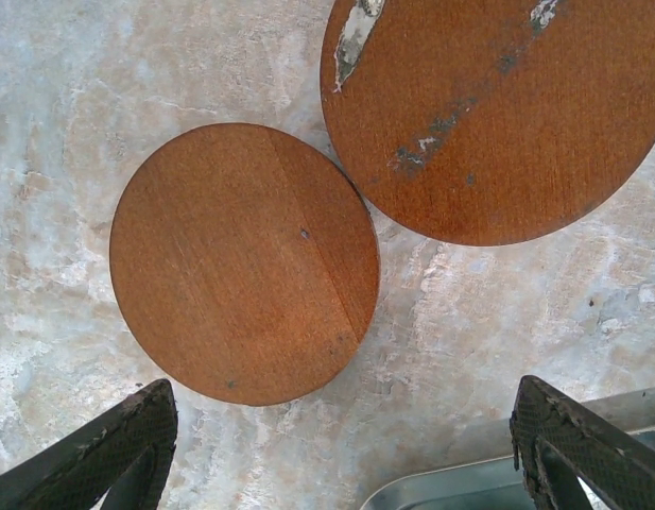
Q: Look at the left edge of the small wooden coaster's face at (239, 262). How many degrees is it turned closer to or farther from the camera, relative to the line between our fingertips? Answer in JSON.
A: {"direction": "farther", "degrees": 9}
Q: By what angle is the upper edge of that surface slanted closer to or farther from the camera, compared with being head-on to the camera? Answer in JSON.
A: {"direction": "closer", "degrees": 11}
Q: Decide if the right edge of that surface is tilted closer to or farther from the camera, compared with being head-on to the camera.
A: Closer.
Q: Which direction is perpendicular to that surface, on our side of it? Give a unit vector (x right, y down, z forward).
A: x=-0.18, y=0.16, z=-0.97
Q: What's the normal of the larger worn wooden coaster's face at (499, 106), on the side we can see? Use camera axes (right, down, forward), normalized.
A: x=-0.19, y=0.25, z=-0.95
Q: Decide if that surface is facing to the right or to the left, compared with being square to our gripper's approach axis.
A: Left.
